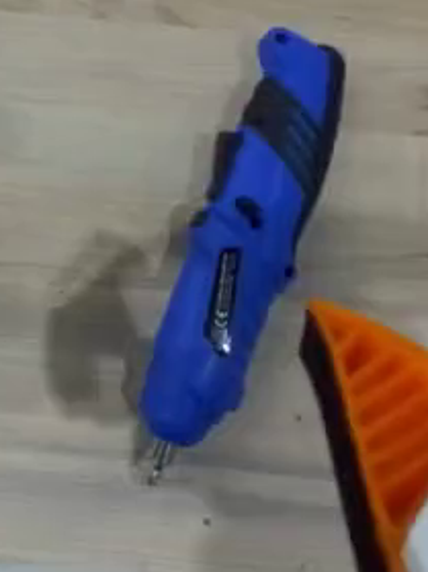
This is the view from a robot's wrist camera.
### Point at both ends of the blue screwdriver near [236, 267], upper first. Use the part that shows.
[323, 40] and [153, 483]

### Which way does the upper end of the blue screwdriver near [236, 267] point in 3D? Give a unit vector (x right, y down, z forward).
(0.36, -0.93, 0.06)

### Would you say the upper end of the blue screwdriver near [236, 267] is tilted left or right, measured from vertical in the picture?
right

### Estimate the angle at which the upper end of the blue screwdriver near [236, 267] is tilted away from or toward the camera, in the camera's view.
away from the camera by 6°

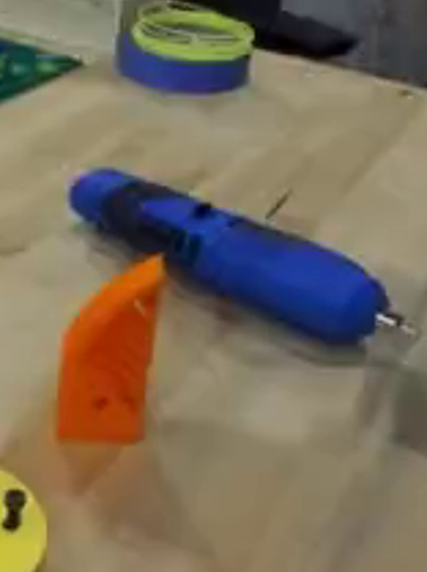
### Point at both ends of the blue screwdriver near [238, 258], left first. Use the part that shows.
[72, 186] and [412, 332]

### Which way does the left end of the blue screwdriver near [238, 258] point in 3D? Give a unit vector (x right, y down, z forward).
(-0.80, -0.37, 0.46)

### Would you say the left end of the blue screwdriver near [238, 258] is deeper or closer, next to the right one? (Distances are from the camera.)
deeper

